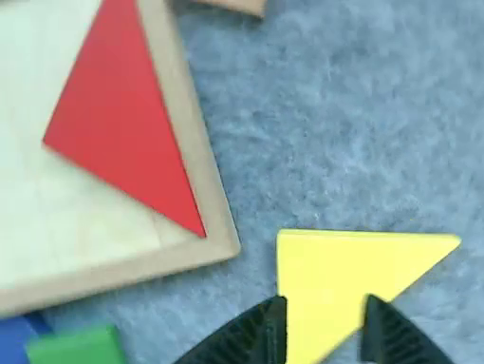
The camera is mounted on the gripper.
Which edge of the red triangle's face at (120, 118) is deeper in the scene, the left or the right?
Left.

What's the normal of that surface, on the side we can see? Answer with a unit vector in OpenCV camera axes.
x=-0.24, y=0.14, z=-0.96

